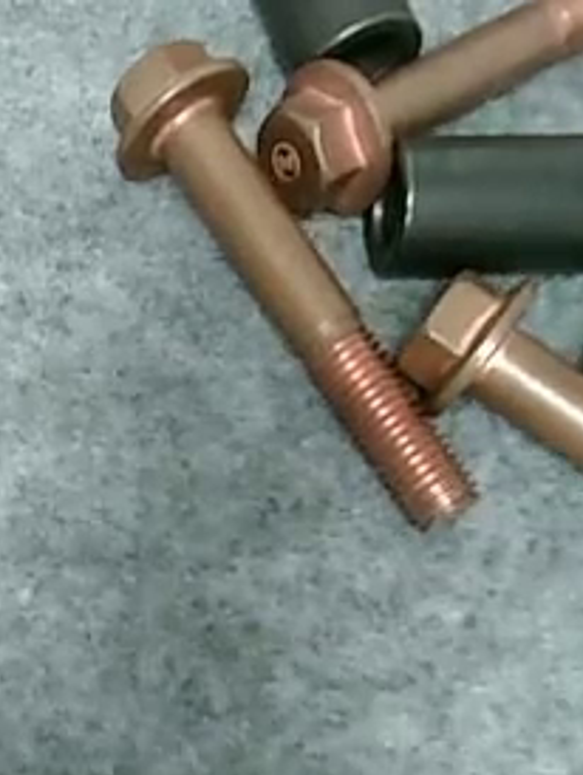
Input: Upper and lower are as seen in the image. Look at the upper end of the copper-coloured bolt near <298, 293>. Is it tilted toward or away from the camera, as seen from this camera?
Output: away from the camera
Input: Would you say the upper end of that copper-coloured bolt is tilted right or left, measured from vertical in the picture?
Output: left
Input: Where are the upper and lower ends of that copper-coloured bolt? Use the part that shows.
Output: <142, 57> and <448, 519>
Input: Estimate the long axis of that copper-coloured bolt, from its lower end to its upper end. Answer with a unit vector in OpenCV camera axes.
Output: x=-0.54, y=-0.81, z=0.25
